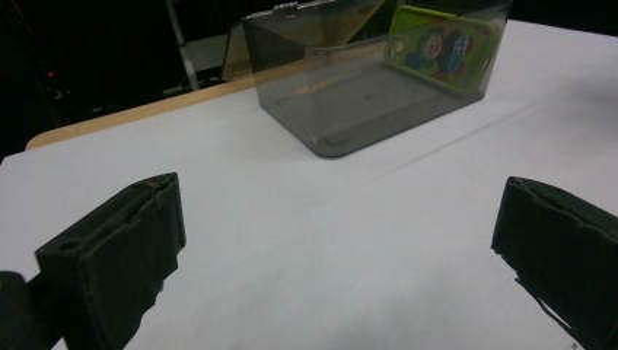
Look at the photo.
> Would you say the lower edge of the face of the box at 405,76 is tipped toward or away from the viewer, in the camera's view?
away
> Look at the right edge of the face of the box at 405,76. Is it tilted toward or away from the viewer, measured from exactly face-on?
away
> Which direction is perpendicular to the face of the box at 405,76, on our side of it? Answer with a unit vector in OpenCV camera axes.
[0.49, 0.52, -0.70]
